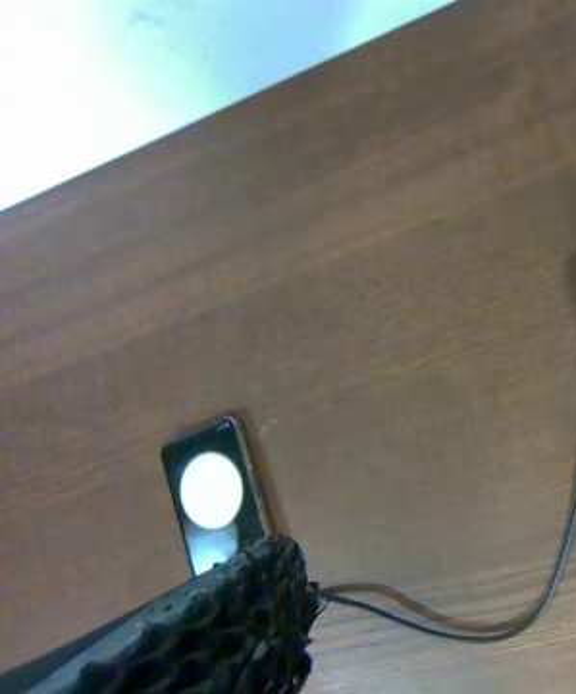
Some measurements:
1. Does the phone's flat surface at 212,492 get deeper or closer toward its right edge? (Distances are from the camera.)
Closer
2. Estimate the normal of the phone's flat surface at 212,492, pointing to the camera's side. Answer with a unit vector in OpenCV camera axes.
[-0.64, -0.07, -0.76]
